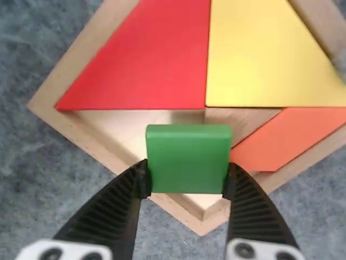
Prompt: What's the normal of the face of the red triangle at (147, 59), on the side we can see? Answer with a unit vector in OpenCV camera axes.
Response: (-0.04, 0.44, -0.90)

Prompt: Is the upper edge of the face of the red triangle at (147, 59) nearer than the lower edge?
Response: Yes.

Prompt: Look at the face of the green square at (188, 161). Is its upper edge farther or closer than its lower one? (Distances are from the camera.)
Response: Closer.

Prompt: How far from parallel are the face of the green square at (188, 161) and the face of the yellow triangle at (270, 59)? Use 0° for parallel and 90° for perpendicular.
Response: 7°.

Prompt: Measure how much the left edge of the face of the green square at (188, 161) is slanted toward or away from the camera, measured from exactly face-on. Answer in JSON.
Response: {"direction": "away", "degrees": 4}

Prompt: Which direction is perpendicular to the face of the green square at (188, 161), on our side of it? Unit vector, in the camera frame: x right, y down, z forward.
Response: (-0.11, 0.51, -0.86)

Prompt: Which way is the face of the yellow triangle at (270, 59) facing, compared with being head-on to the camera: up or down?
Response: Down.

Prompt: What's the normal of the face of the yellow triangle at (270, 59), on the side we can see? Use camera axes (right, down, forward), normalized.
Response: (-0.01, 0.43, -0.90)

